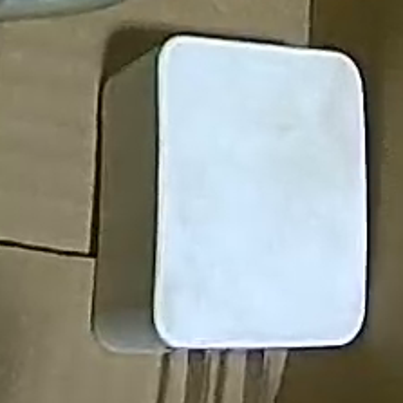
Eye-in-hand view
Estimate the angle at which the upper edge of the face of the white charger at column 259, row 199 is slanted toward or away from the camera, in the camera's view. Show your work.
Normal (right, down, forward): (0.50, -0.12, -0.86)
Result: away by 8 degrees
